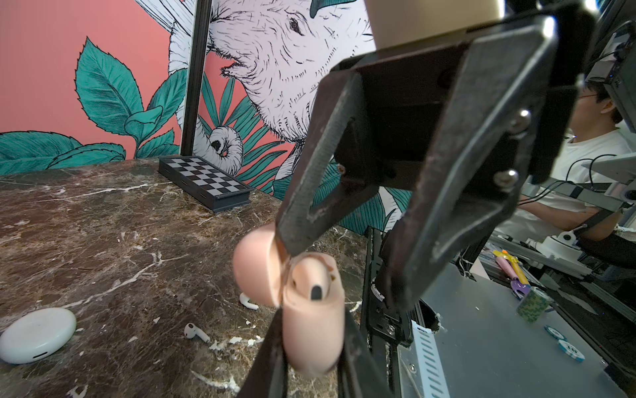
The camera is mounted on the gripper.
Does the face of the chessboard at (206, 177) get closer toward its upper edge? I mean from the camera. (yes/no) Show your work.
Normal (right, down, forward): [0.31, -0.88, -0.35]
Result: no
